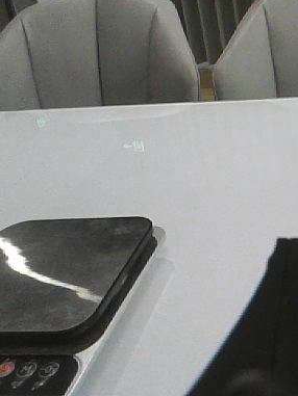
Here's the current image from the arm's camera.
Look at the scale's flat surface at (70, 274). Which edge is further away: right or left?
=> Left.
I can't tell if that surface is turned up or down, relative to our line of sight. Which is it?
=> Up.
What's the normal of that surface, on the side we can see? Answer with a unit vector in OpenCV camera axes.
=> [-0.20, -0.87, -0.44]
